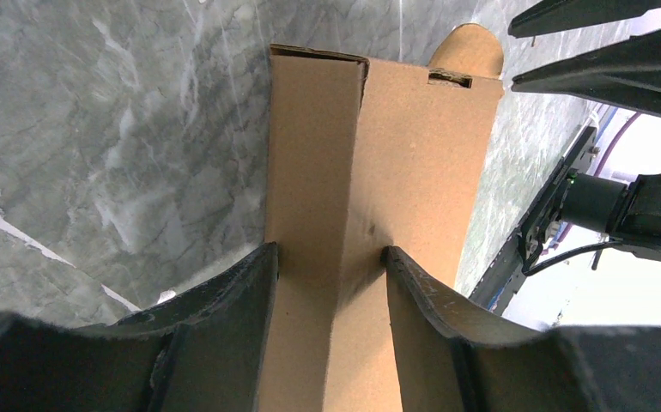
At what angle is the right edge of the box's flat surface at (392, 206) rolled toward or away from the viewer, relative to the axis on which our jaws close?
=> 44 degrees away
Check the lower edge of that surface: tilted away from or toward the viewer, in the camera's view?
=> away
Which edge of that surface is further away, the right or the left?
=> right
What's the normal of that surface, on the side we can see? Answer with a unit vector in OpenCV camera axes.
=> (0.66, 0.31, -0.68)
